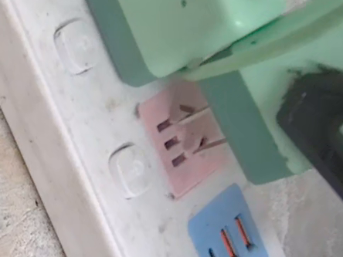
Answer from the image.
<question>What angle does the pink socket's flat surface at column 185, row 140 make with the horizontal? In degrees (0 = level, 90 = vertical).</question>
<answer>2°</answer>
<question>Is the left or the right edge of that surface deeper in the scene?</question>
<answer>the right edge</answer>
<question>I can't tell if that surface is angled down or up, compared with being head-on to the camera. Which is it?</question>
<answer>up</answer>
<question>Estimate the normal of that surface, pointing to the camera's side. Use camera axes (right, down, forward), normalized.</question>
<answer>(0.72, -0.21, -0.66)</answer>
